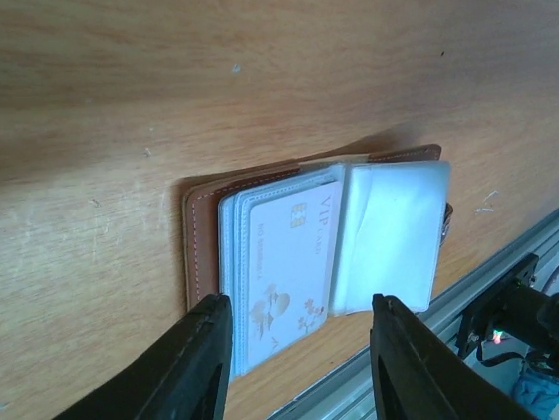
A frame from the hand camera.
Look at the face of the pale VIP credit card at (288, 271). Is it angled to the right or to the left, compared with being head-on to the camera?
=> Right
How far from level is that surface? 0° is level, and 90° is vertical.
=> 1 deg
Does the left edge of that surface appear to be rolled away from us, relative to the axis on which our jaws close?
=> No
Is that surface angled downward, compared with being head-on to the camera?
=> Yes
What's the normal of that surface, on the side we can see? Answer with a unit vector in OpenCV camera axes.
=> x=0.63, y=0.36, z=-0.69
